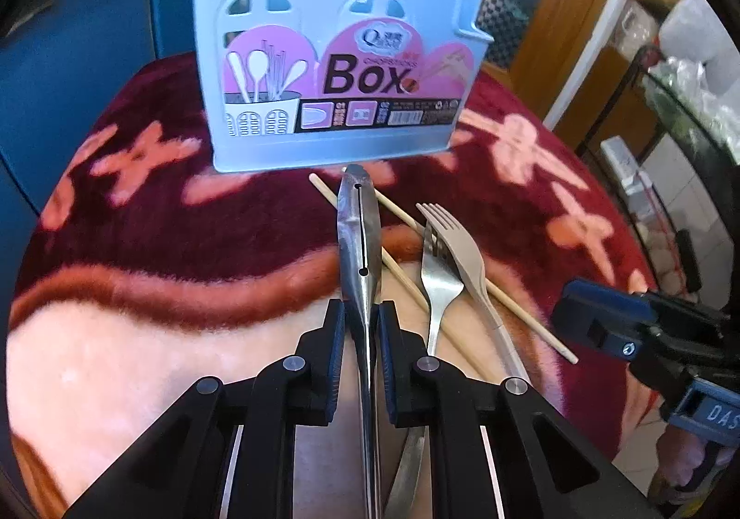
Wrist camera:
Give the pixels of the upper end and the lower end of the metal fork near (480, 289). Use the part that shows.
(432, 195) and (520, 385)
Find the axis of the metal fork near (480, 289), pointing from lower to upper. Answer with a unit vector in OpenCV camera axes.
x=-0.37, y=-0.89, z=0.26
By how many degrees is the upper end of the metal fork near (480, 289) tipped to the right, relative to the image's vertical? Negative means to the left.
-25
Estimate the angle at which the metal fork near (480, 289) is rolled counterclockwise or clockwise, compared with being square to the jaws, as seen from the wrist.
CCW by 27 degrees
